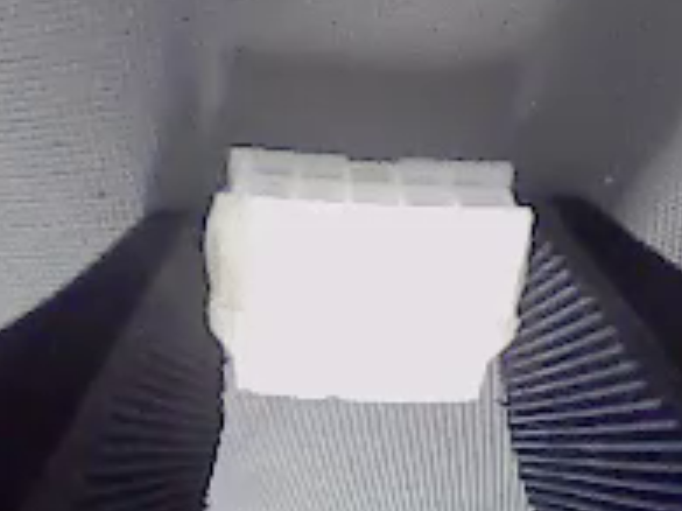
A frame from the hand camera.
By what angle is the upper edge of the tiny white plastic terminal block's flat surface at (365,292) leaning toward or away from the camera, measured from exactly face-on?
36 degrees toward.
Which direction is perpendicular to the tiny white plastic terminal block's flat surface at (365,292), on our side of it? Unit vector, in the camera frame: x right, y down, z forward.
(-0.02, 0.55, -0.84)
